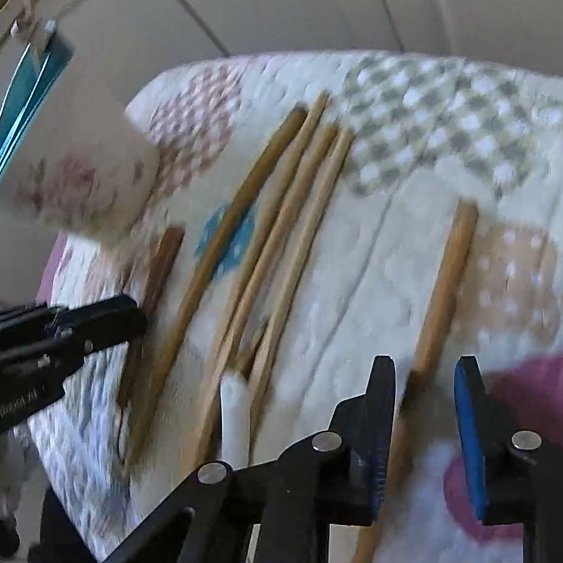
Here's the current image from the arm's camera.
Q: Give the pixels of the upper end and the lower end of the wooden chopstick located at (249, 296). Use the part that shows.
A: (336, 126) and (186, 474)
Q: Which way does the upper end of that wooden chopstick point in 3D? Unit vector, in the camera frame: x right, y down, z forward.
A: (0.42, -0.91, 0.04)
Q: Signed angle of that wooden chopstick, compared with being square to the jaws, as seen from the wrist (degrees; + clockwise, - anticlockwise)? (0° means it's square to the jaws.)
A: 24
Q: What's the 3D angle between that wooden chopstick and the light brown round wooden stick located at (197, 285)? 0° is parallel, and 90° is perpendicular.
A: 6 degrees
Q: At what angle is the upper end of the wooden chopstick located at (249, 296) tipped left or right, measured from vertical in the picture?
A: 23 degrees right
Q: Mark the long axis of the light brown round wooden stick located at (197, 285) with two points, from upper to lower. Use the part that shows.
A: (302, 108) and (129, 477)
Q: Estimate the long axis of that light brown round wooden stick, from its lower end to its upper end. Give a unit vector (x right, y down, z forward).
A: (0.47, -0.88, -0.03)
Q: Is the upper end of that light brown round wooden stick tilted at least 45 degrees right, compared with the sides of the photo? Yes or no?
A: no
